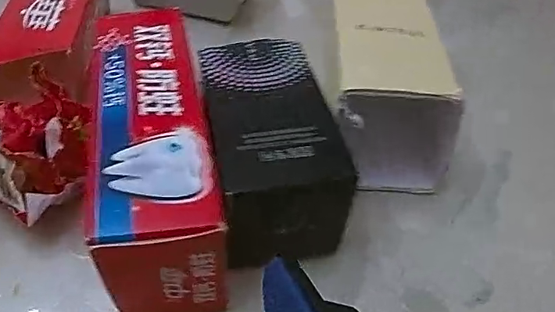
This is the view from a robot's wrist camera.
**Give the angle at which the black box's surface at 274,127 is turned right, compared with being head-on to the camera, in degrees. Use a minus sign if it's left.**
8

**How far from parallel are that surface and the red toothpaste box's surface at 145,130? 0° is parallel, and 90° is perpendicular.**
1 degree

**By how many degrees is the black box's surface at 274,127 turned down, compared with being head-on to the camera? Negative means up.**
-47

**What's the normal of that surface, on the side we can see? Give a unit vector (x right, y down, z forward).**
(0.11, -0.69, -0.72)

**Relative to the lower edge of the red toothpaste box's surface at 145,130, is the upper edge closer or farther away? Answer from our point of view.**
farther away

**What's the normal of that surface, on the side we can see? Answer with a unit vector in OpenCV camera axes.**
(0.10, -0.68, -0.72)

